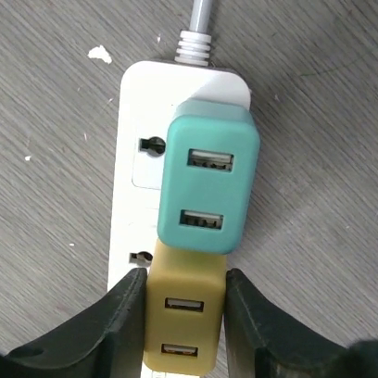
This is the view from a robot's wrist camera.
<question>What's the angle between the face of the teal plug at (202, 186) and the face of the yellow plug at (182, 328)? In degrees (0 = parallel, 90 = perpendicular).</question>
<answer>3°</answer>
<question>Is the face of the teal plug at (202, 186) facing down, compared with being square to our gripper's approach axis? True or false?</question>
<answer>false</answer>
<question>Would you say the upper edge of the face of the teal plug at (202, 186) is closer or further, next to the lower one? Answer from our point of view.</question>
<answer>closer</answer>
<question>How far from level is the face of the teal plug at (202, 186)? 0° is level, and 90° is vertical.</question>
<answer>5°</answer>
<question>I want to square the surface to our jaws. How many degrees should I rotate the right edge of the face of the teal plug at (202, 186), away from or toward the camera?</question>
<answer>turn it 3° away from the camera</answer>
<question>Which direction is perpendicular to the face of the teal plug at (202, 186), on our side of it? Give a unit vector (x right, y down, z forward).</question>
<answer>(-0.05, 0.27, -0.96)</answer>
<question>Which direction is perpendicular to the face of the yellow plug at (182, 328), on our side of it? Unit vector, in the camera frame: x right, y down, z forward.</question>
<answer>(-0.04, 0.22, -0.97)</answer>
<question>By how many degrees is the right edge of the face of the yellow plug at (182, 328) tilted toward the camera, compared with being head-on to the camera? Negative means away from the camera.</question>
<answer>4</answer>
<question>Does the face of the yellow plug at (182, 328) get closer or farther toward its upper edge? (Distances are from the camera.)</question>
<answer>closer</answer>
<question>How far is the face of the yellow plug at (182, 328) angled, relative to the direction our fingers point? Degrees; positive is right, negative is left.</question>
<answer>-2</answer>
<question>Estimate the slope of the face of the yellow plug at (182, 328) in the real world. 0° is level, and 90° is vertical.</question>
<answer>7°</answer>
